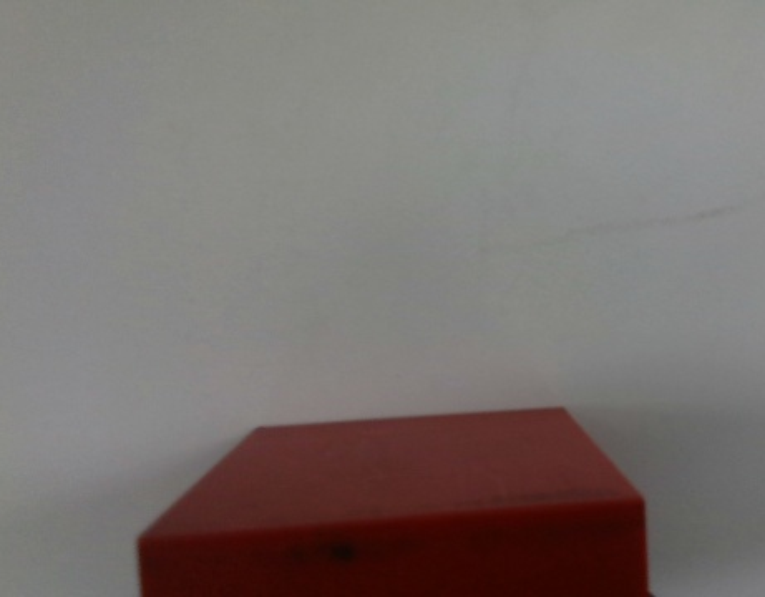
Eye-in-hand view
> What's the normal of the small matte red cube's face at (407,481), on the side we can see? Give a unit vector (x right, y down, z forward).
[-0.07, -1.00, -0.06]
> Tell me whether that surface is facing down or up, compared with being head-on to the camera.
Up
